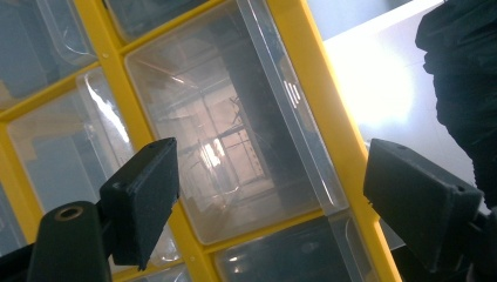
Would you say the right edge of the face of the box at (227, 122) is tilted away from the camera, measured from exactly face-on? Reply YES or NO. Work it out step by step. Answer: Normal (right, down, forward): x=-0.15, y=0.08, z=-0.99
Result: NO
